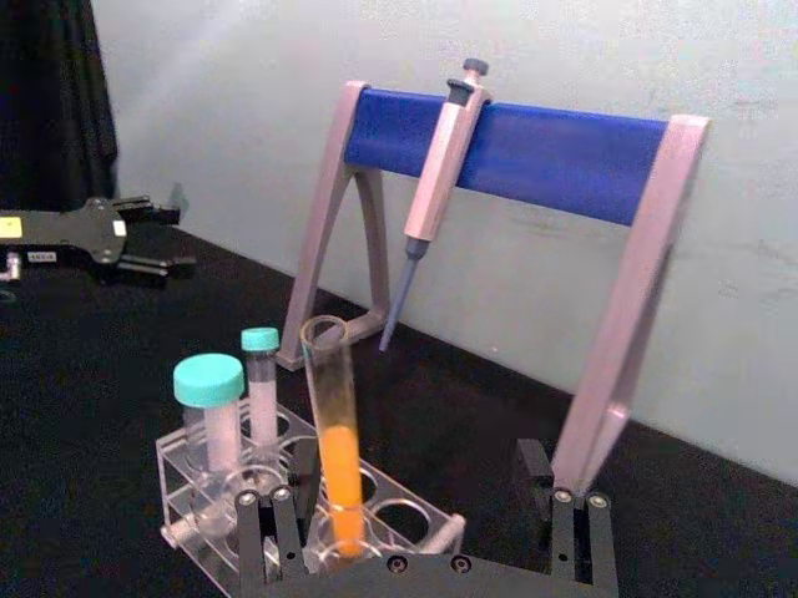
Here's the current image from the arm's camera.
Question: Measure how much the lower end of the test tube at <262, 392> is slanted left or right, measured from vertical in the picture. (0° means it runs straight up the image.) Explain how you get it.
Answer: Ends: lower <263, 458>; upper <260, 328>
Result: 1° right

